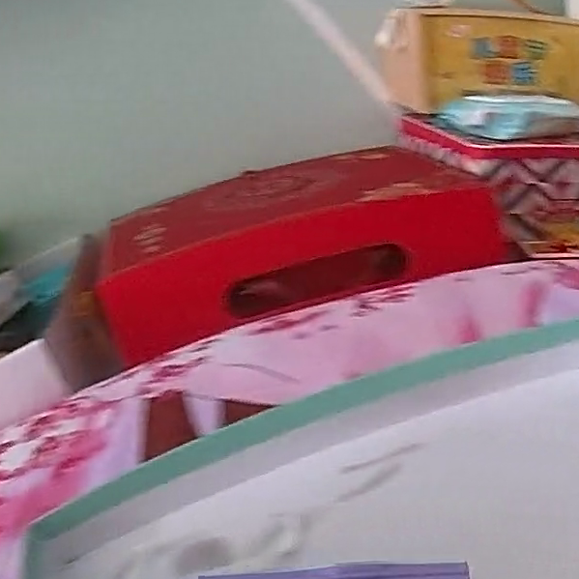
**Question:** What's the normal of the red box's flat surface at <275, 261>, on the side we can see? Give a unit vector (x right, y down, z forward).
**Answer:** x=0.14, y=0.01, z=-0.99

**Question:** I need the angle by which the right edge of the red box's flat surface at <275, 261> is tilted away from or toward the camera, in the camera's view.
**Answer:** 7 deg away

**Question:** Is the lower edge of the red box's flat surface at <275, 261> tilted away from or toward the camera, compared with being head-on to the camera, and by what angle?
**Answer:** 2 deg toward

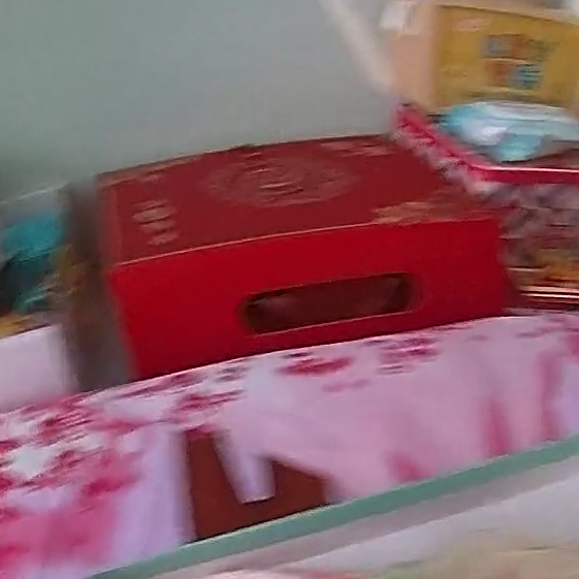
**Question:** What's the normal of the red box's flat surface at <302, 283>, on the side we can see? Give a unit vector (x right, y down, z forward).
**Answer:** x=0.25, y=0.13, z=-0.96

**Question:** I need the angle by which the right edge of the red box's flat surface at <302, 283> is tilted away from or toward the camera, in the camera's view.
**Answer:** 16 deg away

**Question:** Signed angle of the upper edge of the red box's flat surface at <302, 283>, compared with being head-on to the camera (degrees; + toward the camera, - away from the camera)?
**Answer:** 7

